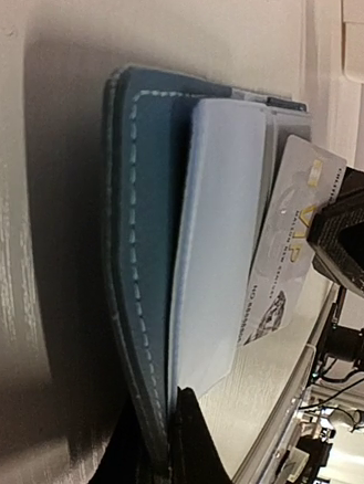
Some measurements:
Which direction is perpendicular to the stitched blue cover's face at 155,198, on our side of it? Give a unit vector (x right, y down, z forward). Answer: [0.88, 0.16, -0.45]
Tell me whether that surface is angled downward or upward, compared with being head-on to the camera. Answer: Downward
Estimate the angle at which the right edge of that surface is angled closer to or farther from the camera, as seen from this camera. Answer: Farther from the camera by 58 degrees
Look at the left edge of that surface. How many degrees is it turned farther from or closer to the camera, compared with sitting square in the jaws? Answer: Closer to the camera by 59 degrees
